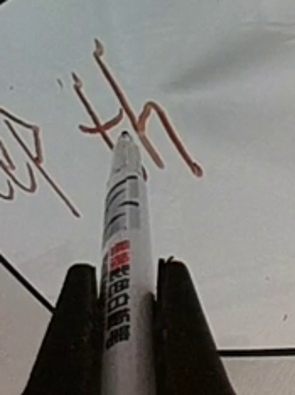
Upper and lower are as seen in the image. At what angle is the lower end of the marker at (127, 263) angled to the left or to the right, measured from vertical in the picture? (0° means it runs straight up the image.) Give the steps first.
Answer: Ends: lower (129, 394); upper (125, 132)
Result: Right by 1°.
